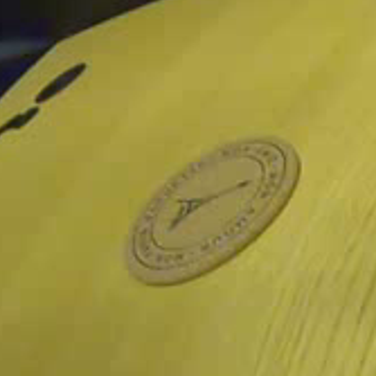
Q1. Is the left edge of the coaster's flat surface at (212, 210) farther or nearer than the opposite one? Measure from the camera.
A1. farther

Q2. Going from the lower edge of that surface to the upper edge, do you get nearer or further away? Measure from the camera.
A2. further away

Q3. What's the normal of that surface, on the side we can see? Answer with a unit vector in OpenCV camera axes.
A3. x=-0.57, y=-0.67, z=-0.48

